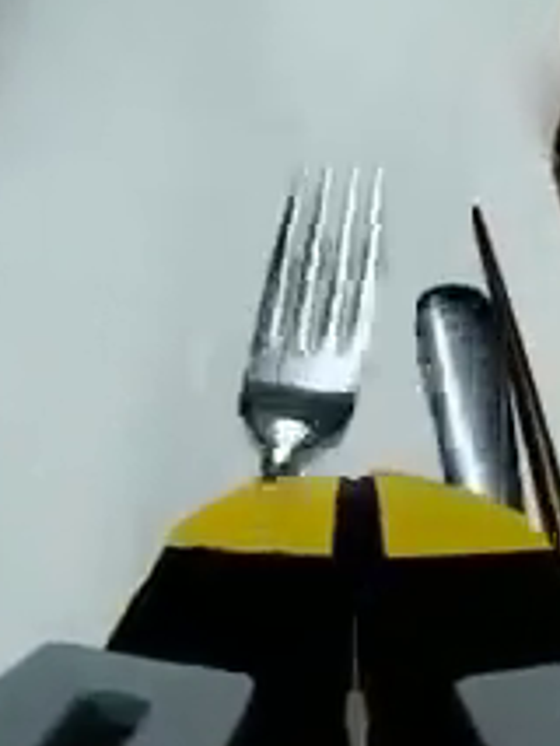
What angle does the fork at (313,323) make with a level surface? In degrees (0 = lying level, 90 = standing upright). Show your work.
Ends: lower (283,481); upper (342,165)
Axis, upper to lower (right, down, forward): x=-0.18, y=0.84, z=-0.51
Up: x=-0.13, y=-0.48, z=-0.87
Result: 4 degrees

